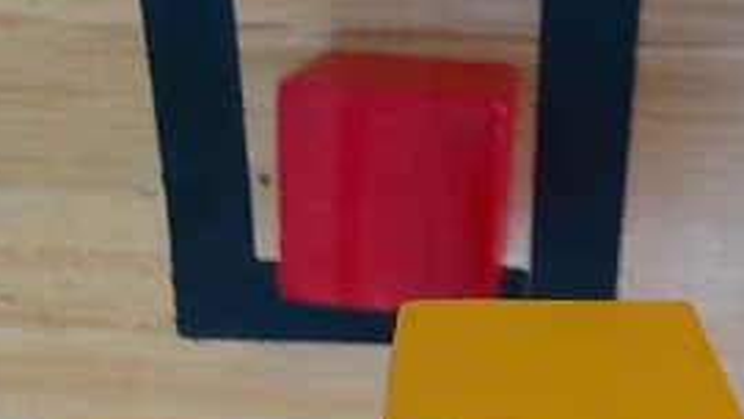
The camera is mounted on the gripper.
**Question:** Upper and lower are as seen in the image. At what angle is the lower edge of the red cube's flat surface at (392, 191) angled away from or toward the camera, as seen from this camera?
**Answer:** 15° away from the camera.

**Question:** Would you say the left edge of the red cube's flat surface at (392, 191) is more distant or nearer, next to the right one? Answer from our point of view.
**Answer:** More distant.

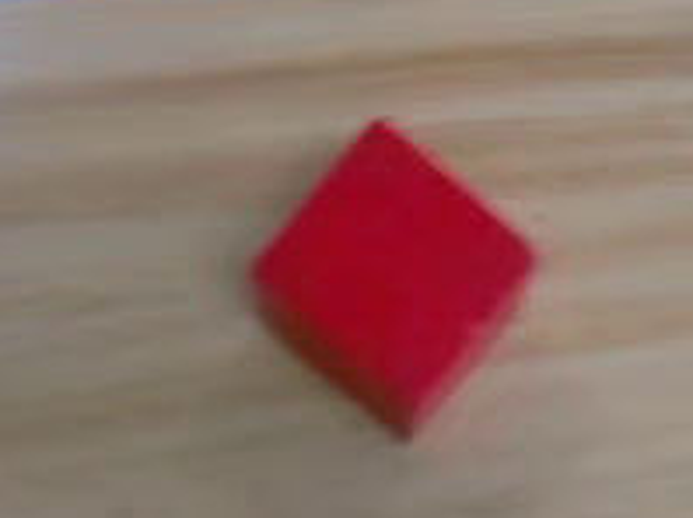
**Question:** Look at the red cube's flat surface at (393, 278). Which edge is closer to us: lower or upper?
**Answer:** The lower edge.

